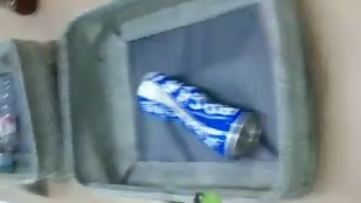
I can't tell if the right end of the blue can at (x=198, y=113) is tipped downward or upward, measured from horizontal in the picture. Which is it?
down
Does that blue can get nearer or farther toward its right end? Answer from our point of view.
nearer
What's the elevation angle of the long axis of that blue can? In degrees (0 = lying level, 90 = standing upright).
0°
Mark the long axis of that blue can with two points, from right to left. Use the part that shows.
(x=257, y=144) and (x=140, y=83)
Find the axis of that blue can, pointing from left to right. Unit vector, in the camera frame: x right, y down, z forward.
(0.75, 0.38, -0.55)
